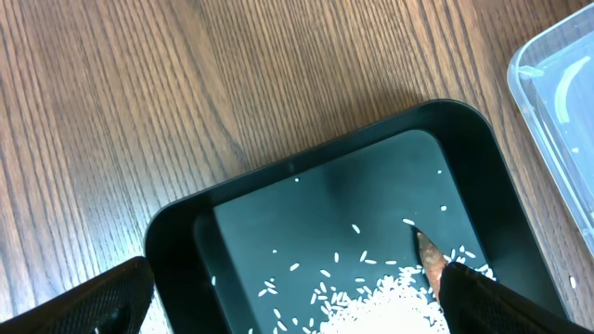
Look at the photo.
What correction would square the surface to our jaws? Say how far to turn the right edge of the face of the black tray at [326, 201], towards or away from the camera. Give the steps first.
Normal (right, down, forward): [-0.09, 0.00, -1.00]
Line between the fingertips: [1.00, 0.01, 0.00]
Result: Turn it away from the camera by 5 deg
